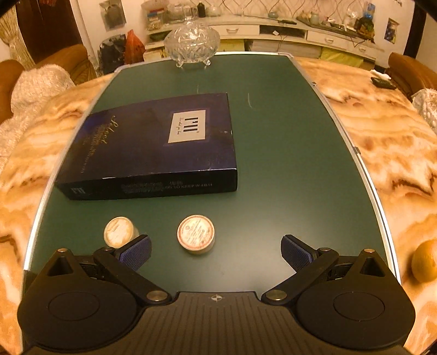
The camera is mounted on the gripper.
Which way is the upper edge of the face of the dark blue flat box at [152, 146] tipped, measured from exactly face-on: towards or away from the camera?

away

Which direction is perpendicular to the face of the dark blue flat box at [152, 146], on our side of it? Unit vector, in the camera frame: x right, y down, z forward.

(-0.05, -0.57, -0.82)

